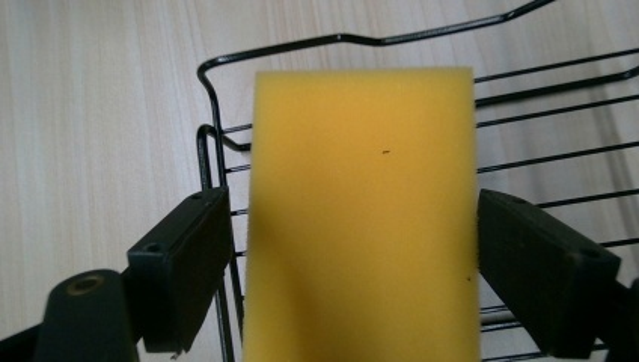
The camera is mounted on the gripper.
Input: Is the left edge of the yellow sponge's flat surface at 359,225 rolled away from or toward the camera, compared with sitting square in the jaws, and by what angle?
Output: away by 5 deg
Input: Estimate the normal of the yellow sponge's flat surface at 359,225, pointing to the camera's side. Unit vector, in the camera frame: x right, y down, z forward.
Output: x=-0.08, y=-0.11, z=-0.99
